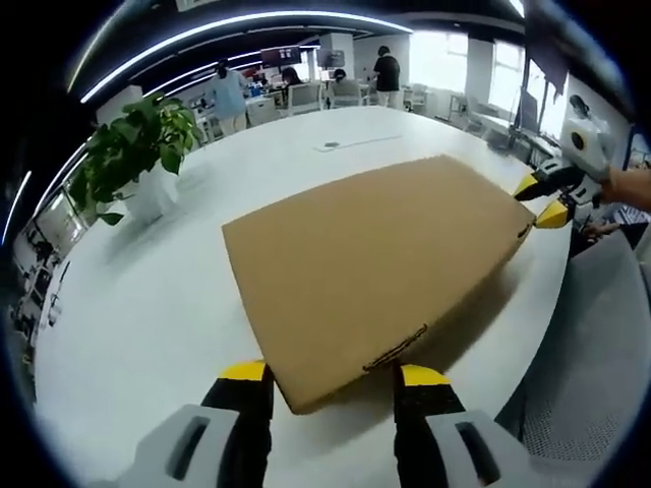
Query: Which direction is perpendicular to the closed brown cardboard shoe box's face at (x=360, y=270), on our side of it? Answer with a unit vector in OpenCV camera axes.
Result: [-0.09, -0.69, -0.72]
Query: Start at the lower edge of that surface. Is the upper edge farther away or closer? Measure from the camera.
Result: farther away
